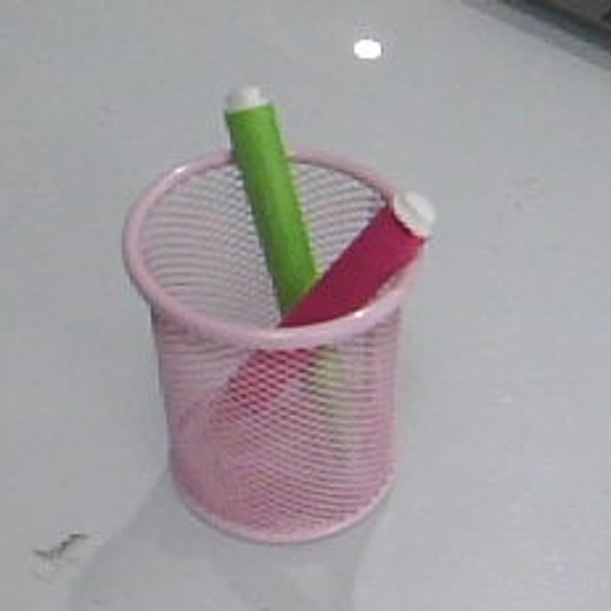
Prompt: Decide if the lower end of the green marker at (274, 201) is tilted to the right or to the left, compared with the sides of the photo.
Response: right

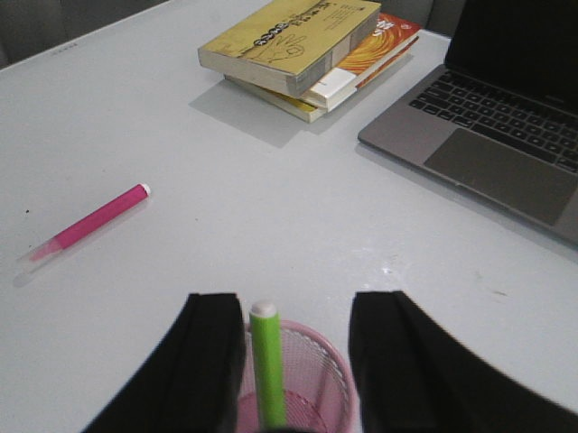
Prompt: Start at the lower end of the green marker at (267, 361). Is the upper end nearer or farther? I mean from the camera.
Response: nearer

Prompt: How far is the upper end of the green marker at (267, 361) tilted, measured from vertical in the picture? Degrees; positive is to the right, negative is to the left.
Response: -3

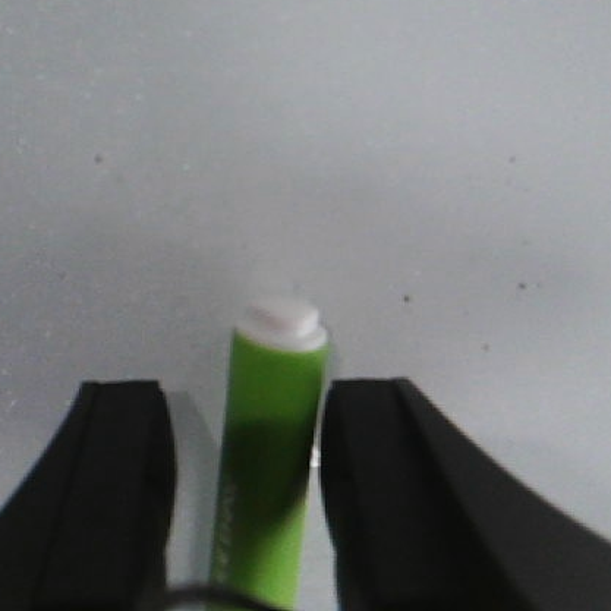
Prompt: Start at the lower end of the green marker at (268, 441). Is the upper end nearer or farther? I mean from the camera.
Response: nearer

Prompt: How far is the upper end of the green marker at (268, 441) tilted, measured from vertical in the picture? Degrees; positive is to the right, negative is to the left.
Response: 7

